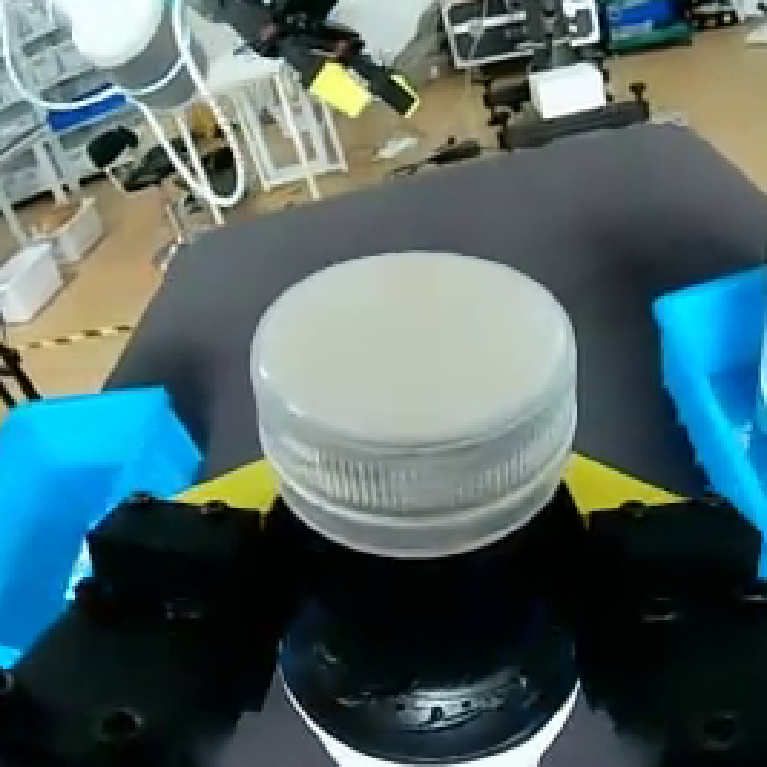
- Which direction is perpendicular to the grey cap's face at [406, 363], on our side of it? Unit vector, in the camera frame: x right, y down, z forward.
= (-0.06, -0.65, -0.75)
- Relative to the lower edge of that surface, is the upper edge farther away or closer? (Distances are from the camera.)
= farther away
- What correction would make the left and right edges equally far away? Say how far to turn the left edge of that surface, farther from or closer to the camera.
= turn it 3° closer to the camera
